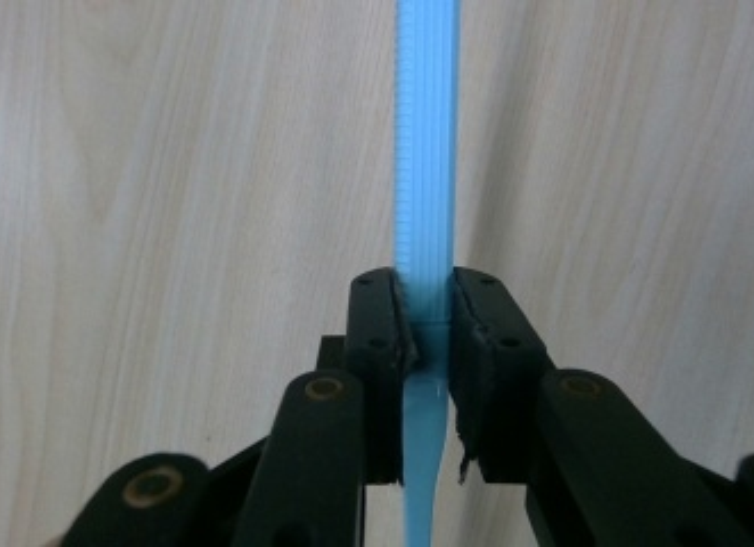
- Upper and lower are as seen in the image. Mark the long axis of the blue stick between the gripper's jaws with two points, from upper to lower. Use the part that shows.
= (425, 0) and (424, 546)
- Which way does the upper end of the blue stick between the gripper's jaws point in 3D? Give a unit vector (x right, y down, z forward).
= (-0.02, -0.98, -0.19)
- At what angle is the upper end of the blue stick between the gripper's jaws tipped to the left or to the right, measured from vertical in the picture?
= 0°
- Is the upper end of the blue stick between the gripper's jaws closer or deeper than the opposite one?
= closer
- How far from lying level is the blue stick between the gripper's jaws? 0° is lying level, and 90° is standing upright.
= 7°
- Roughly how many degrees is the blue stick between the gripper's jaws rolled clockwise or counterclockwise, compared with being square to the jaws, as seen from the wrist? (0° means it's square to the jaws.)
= counterclockwise by 1°
